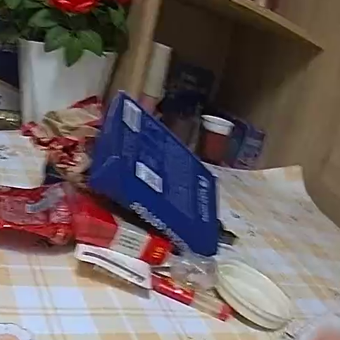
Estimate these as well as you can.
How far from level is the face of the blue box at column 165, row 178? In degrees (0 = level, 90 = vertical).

38°

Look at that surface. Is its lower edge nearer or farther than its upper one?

nearer

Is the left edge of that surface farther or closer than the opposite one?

closer

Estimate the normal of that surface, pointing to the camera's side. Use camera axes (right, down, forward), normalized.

x=0.75, y=-0.47, z=-0.47

